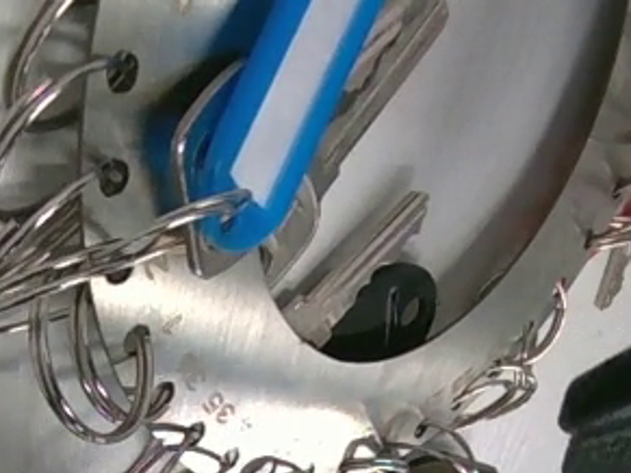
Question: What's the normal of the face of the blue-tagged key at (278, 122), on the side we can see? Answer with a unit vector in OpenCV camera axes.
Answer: [0.58, 0.21, -0.79]

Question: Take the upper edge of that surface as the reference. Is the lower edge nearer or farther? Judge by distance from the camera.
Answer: Farther

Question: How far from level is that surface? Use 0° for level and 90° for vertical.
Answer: 16°

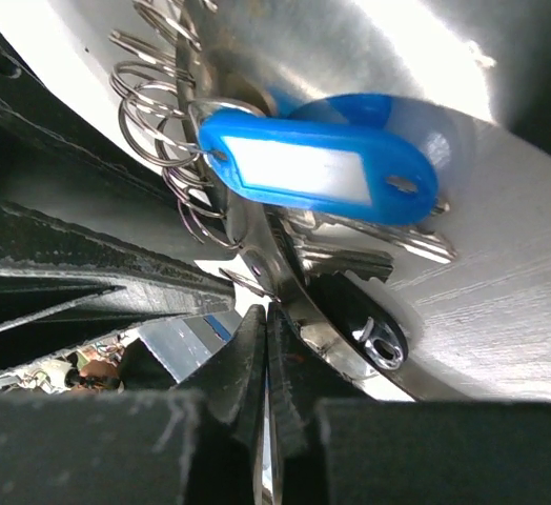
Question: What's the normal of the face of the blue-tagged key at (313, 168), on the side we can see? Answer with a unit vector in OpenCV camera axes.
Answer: [-0.43, 0.70, -0.58]

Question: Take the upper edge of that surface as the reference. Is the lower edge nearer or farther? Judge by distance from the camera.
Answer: Farther

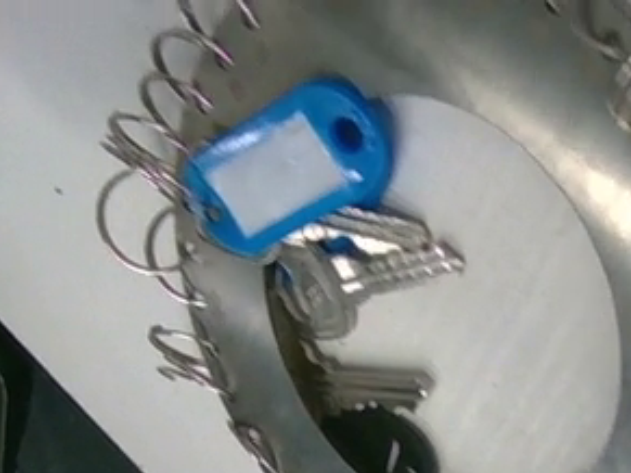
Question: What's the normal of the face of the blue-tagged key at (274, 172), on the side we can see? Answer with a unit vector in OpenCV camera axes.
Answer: [-0.55, 0.37, -0.75]

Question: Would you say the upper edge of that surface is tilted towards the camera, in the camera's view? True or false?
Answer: True

